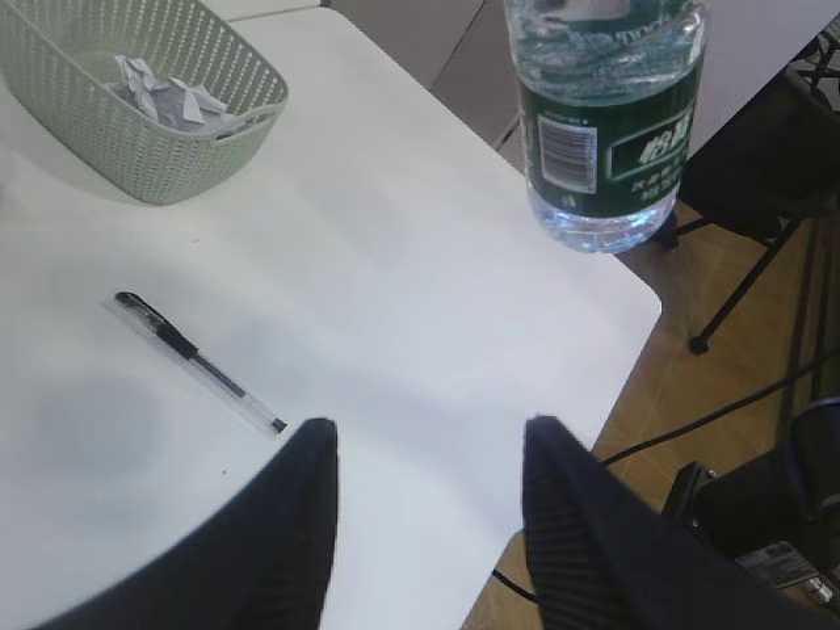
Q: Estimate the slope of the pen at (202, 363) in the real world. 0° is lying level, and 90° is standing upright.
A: 4 deg
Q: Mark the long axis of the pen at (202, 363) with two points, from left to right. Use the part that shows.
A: (119, 291) and (281, 431)
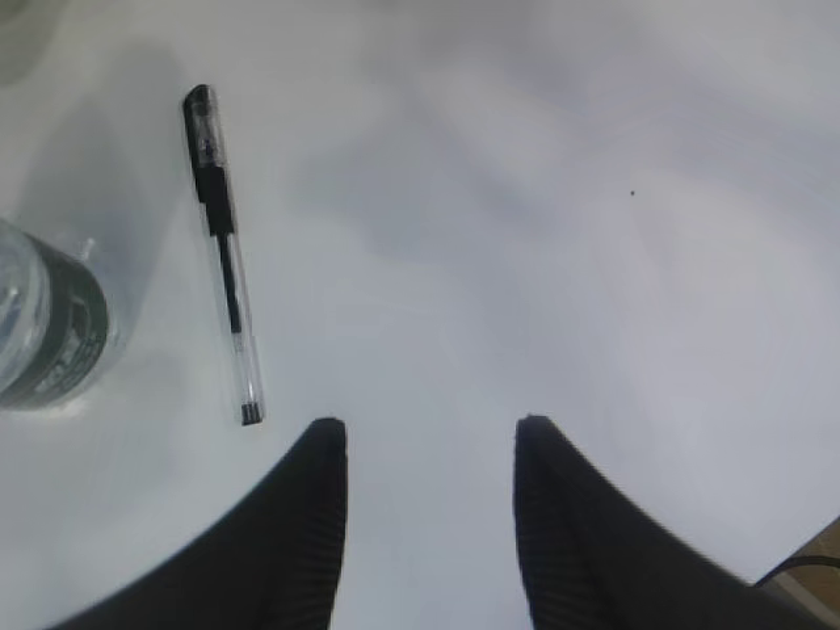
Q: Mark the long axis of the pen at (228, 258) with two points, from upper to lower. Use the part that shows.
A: (193, 85) and (259, 422)
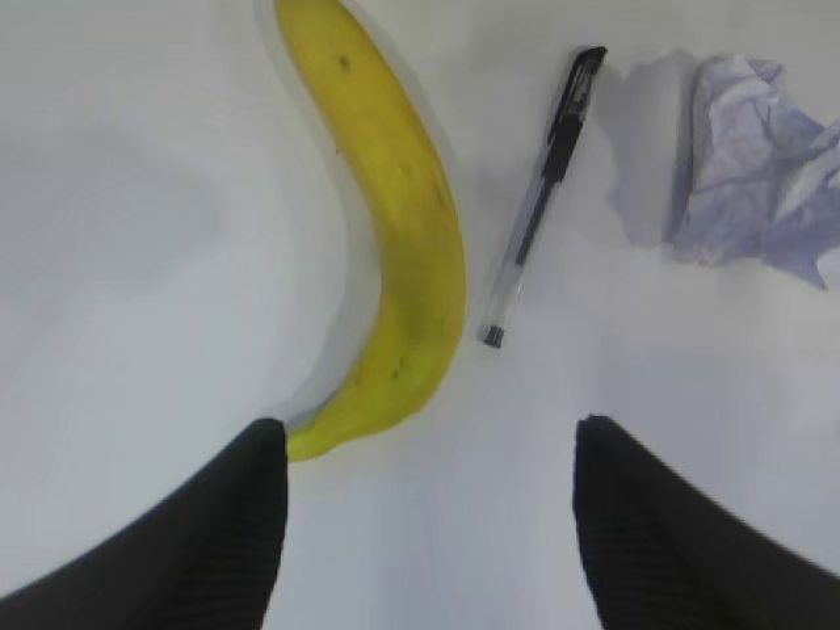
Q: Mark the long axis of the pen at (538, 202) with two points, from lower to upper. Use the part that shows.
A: (485, 344) and (598, 46)
